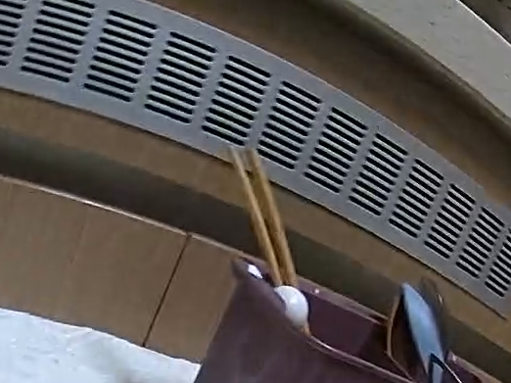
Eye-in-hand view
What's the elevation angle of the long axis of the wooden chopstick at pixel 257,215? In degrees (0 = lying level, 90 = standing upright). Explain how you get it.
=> Ends: lower 277,285; upper 234,147
Axis, upper to lower (right, down, forward): [0.27, 0.95, -0.15]
Up: [0.43, -0.90, -0.07]
Result: 47 degrees
